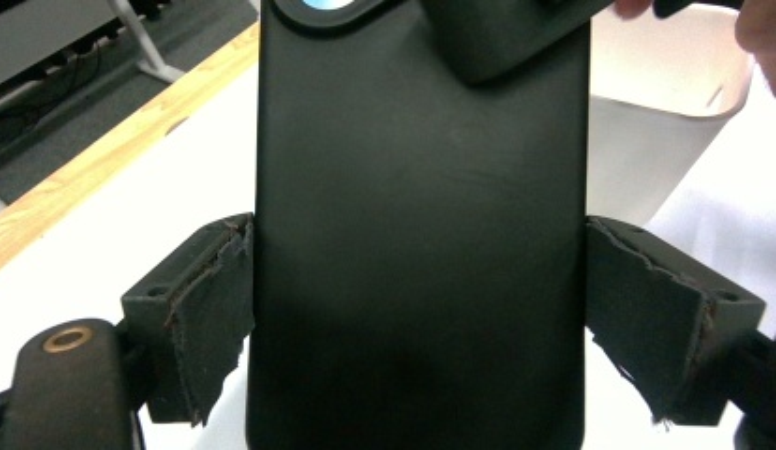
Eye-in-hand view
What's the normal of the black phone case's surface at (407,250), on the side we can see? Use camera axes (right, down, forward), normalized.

x=0.02, y=-0.07, z=-1.00

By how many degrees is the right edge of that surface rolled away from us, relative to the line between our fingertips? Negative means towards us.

0

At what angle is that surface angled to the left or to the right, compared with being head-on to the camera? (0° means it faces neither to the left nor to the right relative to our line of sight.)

To the right by 4°.

